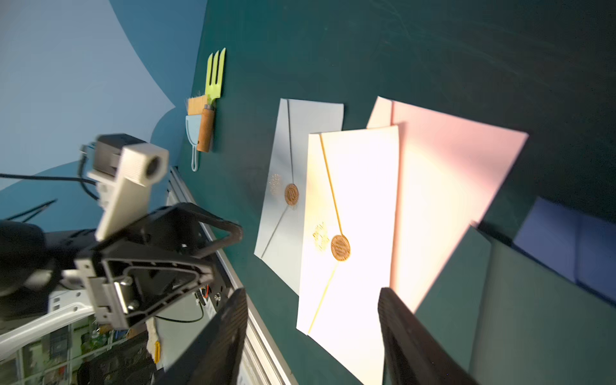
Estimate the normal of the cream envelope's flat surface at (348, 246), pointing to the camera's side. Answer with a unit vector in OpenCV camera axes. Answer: x=-0.68, y=0.02, z=-0.73
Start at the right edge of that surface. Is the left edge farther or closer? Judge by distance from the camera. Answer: Farther
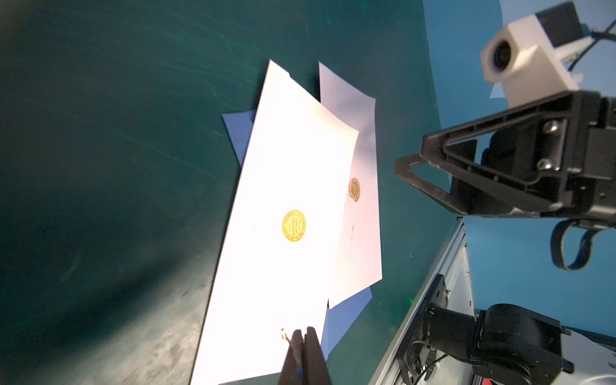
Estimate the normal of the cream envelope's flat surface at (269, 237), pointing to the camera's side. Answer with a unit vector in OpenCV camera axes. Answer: x=0.67, y=-0.06, z=-0.74
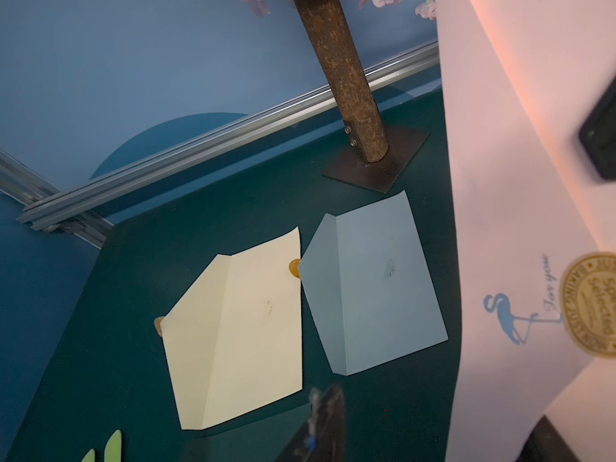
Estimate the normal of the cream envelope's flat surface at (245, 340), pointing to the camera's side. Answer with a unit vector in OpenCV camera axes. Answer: x=-0.47, y=-0.58, z=-0.67
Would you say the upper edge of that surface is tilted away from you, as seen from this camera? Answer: Yep
